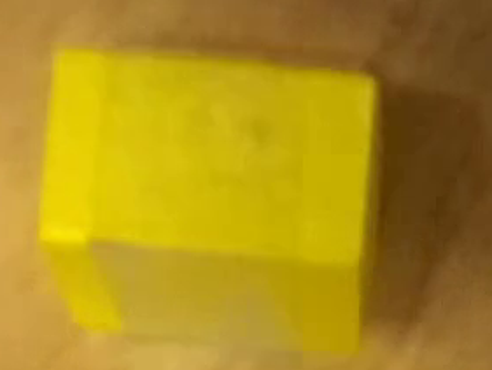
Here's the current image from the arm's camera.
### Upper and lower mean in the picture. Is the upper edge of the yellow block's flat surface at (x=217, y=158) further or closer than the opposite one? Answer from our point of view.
further

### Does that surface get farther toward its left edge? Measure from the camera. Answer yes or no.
yes

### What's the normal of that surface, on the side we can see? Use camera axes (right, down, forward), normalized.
[-0.12, -0.30, -0.95]

